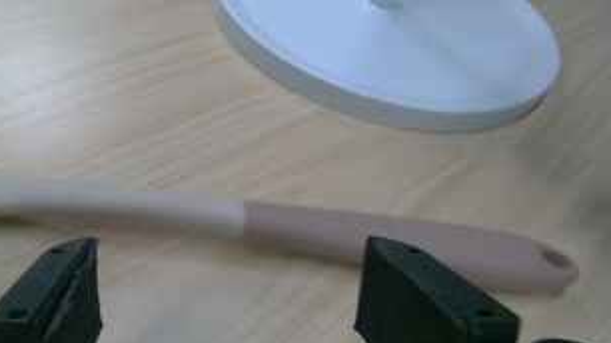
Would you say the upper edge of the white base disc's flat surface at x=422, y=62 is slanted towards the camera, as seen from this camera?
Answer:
nope
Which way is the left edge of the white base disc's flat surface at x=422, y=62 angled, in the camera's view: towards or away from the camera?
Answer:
towards
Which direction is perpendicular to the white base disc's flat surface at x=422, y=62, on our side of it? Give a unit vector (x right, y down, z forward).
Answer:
[0.32, -0.66, -0.68]
